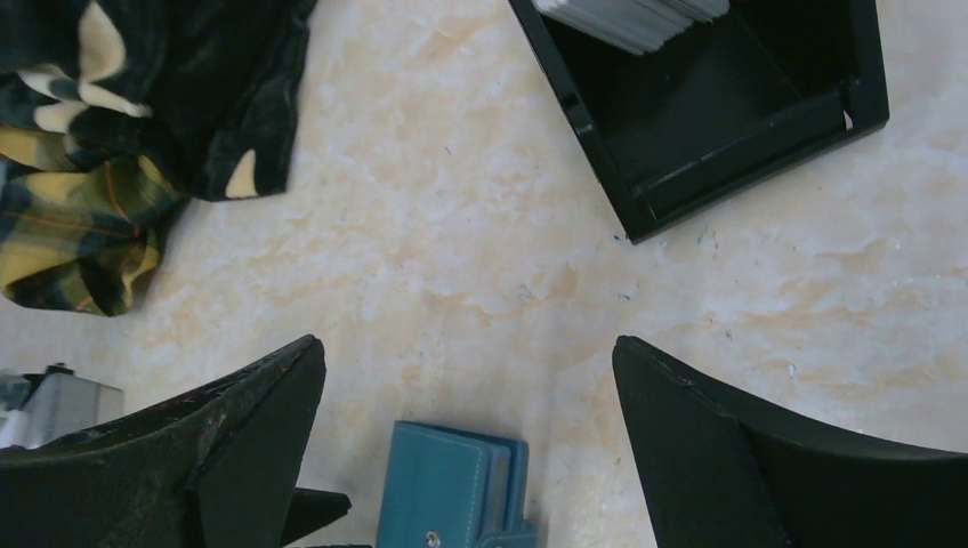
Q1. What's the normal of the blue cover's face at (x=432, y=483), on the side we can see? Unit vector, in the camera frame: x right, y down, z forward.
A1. [-0.59, -0.22, -0.78]

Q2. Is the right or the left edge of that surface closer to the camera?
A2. the right edge

